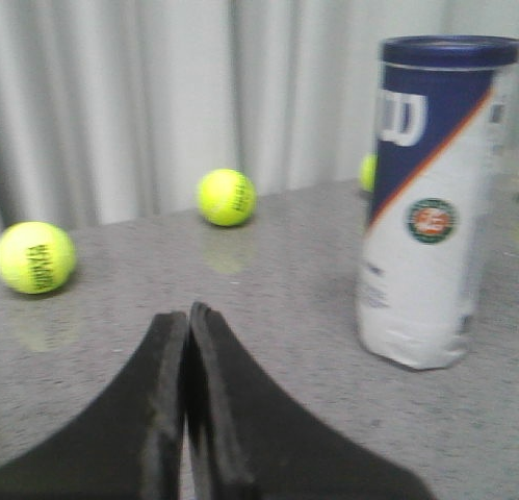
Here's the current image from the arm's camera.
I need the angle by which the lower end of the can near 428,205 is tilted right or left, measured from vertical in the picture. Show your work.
Ends: lower 409,367; upper 449,35
Result: left by 7 degrees
